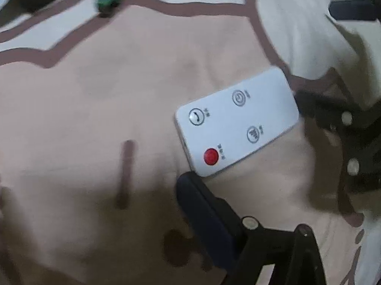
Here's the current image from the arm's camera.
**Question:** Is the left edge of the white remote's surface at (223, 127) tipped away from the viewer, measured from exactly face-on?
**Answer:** No.

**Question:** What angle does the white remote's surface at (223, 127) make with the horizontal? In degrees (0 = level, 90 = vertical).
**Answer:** 4°.

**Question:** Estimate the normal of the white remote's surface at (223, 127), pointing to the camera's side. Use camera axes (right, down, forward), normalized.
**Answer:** (0.27, -0.02, -0.96)

